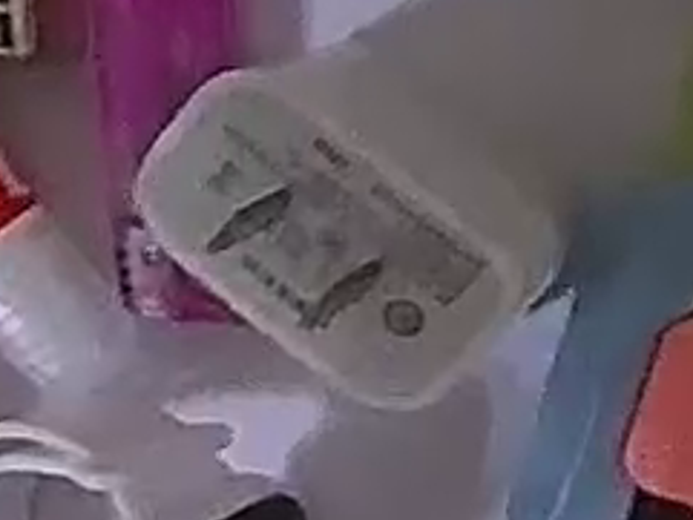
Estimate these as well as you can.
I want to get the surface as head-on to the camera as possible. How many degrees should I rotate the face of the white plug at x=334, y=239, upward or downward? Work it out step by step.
Normal (right, down, forward): (-0.29, 0.23, -0.93)
Result: turn it up by 13 degrees
